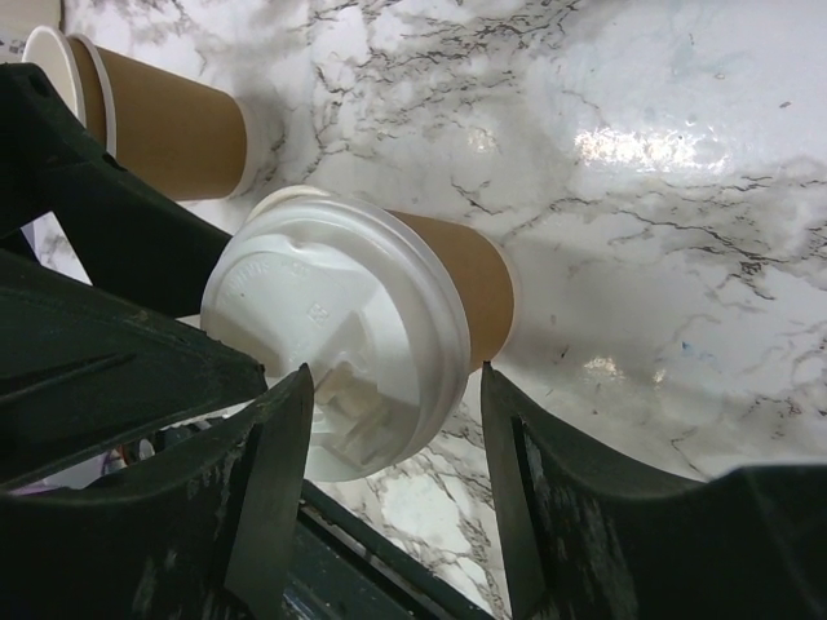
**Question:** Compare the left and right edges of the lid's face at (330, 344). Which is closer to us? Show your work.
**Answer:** Normal (right, down, forward): (-0.44, 0.22, -0.87)
Result: The right edge

